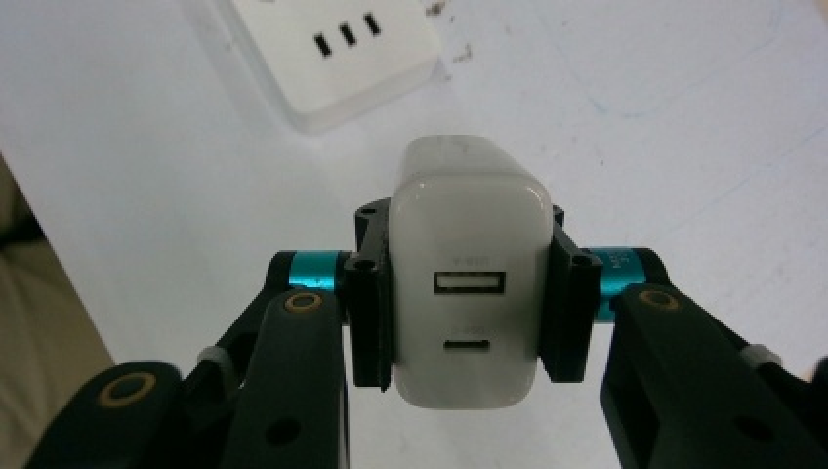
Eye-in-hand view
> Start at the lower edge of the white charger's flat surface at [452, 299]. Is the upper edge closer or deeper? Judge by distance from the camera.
closer
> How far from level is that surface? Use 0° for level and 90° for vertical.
24°
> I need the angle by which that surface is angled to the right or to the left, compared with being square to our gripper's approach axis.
1° to the right
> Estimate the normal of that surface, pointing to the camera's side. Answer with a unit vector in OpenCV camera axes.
(0.02, 0.27, -0.96)
